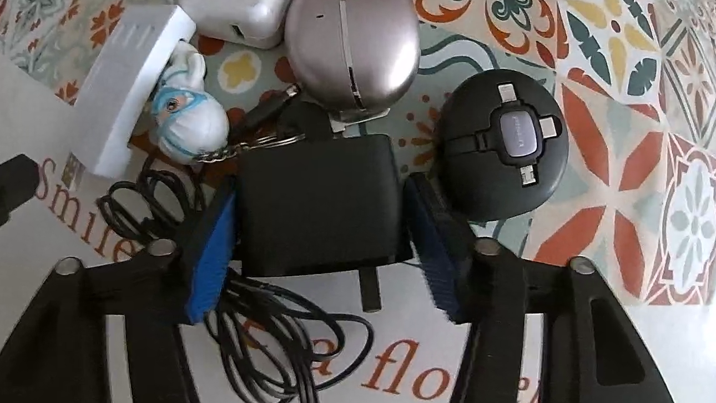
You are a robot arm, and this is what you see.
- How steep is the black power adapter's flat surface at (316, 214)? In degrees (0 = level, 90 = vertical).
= 5°.
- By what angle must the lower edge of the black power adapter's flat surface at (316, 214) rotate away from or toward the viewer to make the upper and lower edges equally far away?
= Turn it 4° toward the viewer.
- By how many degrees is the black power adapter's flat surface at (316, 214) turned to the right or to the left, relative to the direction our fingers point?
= 6° left.
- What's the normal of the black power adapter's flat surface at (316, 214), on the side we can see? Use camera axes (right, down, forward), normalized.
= (0.01, 0.04, -1.00)
